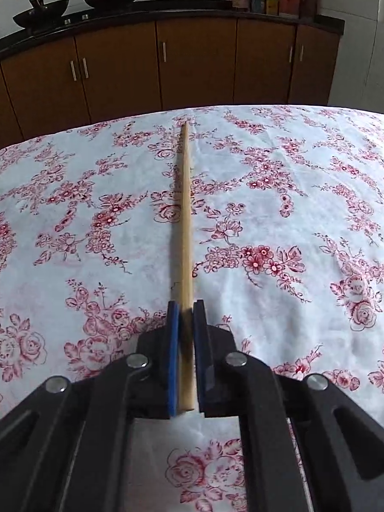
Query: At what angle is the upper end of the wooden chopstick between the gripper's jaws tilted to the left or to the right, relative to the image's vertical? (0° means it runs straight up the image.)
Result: 0°
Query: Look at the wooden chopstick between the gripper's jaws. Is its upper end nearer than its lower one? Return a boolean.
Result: False
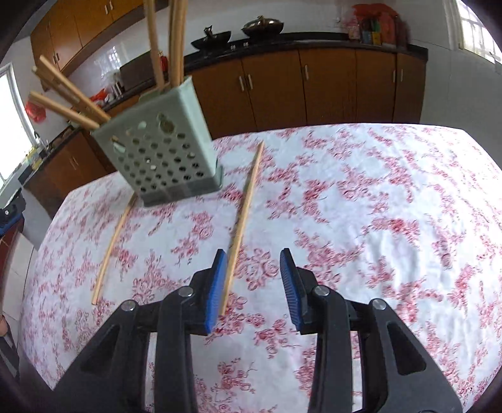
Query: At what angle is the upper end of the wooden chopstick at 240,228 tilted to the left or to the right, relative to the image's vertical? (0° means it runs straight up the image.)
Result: 14° right
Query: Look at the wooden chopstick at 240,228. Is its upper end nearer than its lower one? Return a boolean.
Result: False
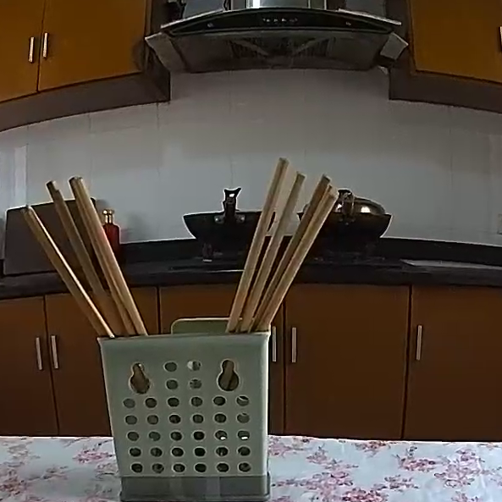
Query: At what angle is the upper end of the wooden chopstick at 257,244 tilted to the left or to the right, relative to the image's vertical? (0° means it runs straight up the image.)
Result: 17° right
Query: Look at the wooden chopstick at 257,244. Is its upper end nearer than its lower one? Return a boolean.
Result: True
